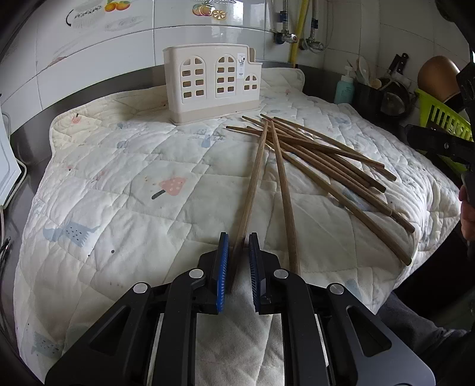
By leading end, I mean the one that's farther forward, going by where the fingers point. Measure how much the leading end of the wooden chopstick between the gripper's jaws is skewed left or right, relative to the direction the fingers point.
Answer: 14 deg right
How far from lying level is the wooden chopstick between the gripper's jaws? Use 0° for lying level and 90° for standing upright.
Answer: 2 deg
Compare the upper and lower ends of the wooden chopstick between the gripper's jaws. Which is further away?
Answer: upper
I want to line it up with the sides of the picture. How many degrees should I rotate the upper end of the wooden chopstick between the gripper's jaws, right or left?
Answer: turn it 13 deg left
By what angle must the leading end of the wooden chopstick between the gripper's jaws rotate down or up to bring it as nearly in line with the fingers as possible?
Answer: turn it 28 deg down
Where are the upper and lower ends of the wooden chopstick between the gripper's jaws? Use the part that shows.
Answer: 266,122 and 226,291
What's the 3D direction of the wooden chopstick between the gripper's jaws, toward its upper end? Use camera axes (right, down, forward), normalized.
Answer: [0.21, -0.68, 0.70]
